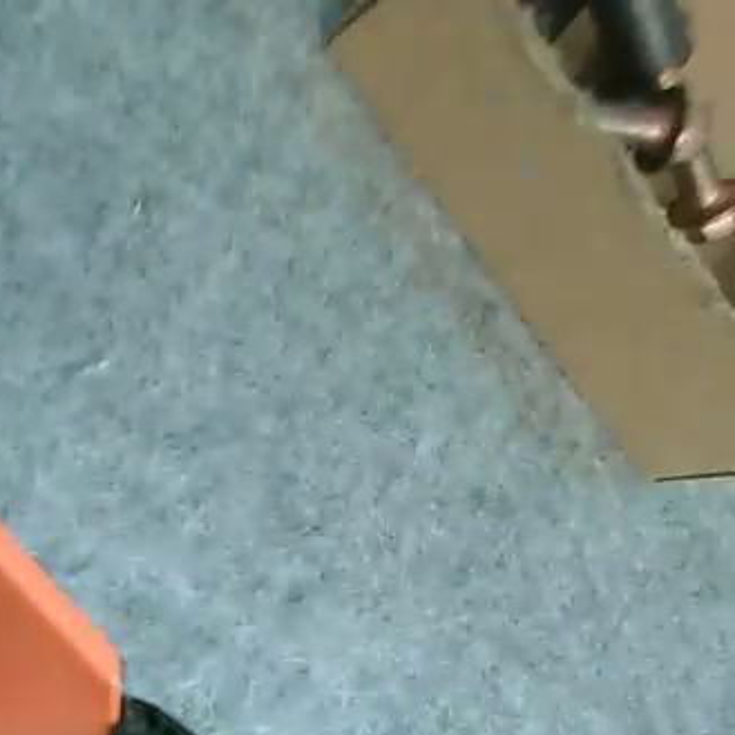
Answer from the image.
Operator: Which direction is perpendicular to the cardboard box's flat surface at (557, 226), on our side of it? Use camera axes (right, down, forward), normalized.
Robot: x=-0.51, y=0.65, z=-0.57
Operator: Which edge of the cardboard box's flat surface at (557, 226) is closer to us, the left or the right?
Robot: Right.
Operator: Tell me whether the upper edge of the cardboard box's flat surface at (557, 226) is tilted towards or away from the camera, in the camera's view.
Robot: Towards.
